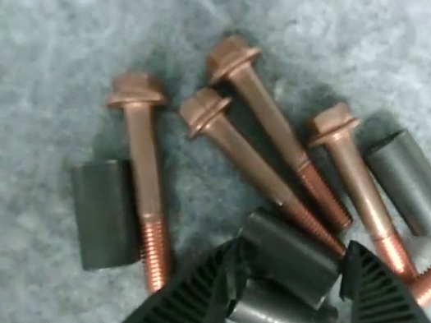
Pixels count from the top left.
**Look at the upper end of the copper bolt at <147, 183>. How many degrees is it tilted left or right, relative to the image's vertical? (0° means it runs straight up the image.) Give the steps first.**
Ends: upper <135, 72>; lower <159, 291>
Result: left by 6 deg

